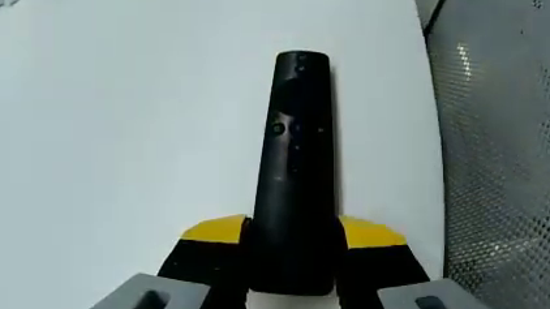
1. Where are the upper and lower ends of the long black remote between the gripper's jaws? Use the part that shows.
<304, 51> and <289, 294>
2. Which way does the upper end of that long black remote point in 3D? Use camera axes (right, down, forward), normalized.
(0.10, -0.91, 0.41)
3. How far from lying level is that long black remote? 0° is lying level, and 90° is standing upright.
4°
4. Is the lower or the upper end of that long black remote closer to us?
Lower
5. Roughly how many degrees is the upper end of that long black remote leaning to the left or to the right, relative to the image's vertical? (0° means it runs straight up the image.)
4° right
